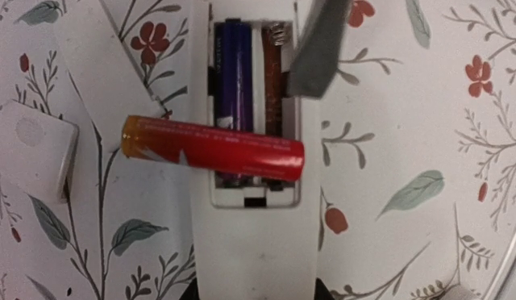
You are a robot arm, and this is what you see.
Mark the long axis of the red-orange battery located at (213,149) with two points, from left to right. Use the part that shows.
(122,133) and (303,165)

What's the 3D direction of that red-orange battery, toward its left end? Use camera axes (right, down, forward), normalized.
x=-0.98, y=-0.17, z=-0.10

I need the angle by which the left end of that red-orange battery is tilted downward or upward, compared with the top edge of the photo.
Up by 10°

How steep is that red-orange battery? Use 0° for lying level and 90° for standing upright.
6°

